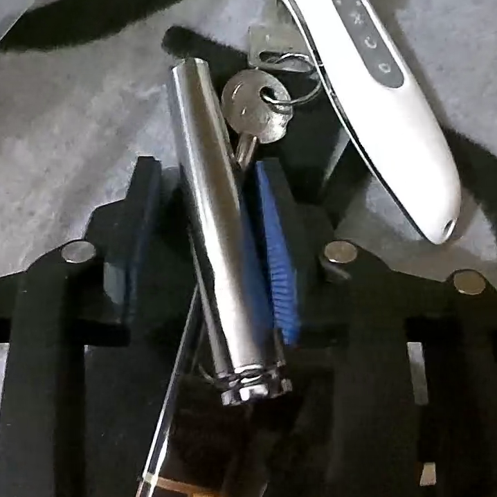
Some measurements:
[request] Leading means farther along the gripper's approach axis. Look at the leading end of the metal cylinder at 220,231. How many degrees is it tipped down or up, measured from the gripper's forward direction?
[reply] up by 27 degrees
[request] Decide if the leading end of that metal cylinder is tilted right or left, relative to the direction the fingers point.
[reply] left
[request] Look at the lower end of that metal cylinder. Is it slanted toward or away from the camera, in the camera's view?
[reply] toward the camera
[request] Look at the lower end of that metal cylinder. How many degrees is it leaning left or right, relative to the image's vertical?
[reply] right by 12 degrees
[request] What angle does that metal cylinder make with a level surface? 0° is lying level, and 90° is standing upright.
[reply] 12 degrees
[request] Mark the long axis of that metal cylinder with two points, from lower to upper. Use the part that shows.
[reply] 255,400 and 186,59
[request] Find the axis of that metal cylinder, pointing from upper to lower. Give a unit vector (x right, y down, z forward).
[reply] x=0.21, y=0.90, z=-0.38
